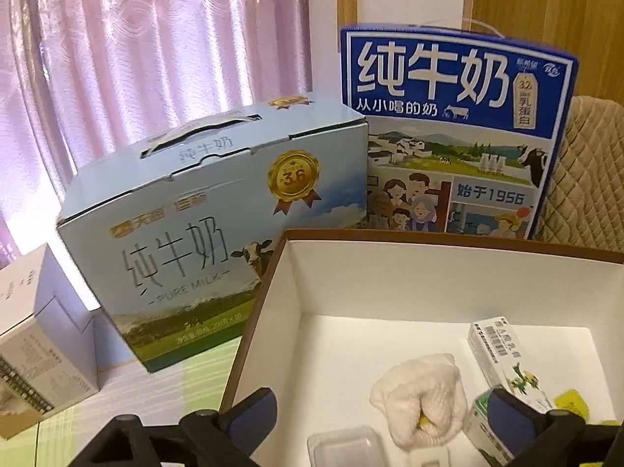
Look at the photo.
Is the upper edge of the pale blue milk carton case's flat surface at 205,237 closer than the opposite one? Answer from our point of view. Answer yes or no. Yes
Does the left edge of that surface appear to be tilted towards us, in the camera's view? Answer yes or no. Yes
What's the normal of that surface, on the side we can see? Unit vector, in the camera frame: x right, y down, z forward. x=0.39, y=0.52, z=-0.76
